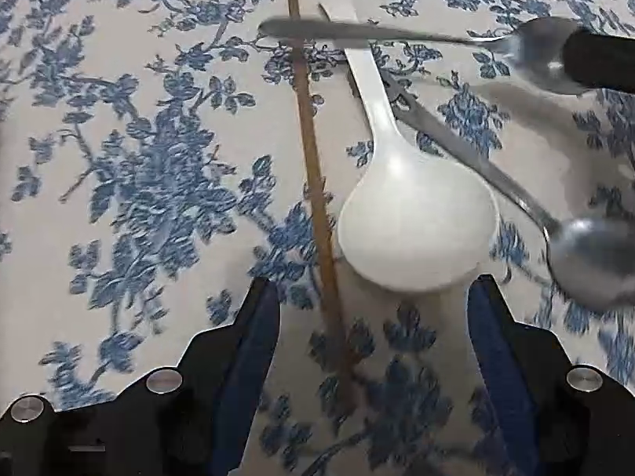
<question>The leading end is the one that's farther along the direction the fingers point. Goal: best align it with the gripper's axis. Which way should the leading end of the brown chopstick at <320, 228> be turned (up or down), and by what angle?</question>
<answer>Turn it down by 43°</answer>
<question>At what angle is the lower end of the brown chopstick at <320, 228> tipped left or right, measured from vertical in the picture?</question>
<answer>Right by 8°</answer>
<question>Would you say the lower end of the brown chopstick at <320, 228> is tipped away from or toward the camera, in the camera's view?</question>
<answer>Toward</answer>
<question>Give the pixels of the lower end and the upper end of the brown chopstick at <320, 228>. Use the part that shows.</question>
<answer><349, 411> and <298, 43></answer>
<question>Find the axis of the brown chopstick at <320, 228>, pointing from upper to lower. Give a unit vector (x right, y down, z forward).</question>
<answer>[0.12, 0.90, -0.41]</answer>
